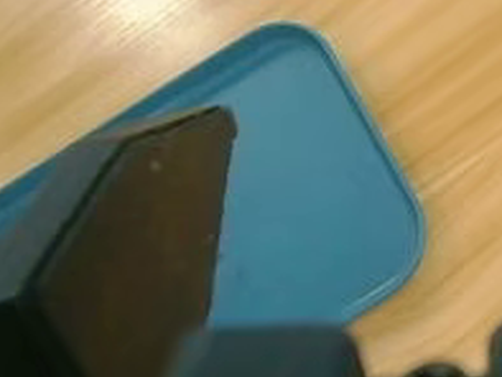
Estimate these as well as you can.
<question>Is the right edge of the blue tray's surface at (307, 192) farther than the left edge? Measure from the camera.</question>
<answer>No</answer>
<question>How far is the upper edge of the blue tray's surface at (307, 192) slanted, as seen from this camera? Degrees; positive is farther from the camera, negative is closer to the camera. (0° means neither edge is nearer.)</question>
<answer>15</answer>
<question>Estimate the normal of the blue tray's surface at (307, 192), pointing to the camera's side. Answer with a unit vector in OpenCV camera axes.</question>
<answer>x=-0.49, y=-0.24, z=-0.84</answer>
